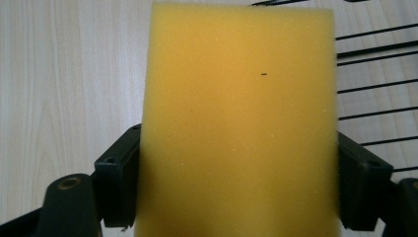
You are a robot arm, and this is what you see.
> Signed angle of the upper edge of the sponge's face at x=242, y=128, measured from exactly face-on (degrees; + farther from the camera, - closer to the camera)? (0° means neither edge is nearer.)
1
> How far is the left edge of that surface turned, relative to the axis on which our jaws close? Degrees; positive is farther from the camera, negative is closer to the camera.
0
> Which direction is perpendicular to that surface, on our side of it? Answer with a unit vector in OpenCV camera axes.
(0.01, -0.06, -1.00)
